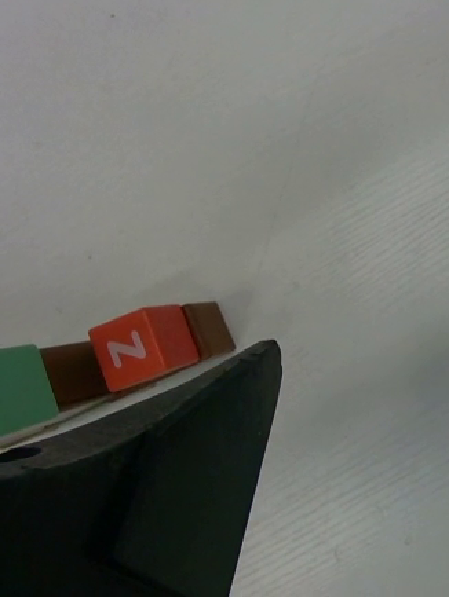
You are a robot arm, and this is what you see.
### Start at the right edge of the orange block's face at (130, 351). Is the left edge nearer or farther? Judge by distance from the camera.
farther

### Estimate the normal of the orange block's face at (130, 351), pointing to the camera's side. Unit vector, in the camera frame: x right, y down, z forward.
x=-0.39, y=0.06, z=-0.92

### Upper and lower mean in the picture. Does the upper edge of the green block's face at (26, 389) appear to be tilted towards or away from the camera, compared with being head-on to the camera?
away from the camera

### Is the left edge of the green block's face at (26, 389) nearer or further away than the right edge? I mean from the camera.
nearer

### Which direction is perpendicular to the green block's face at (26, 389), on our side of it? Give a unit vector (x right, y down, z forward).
x=0.77, y=-0.32, z=-0.55

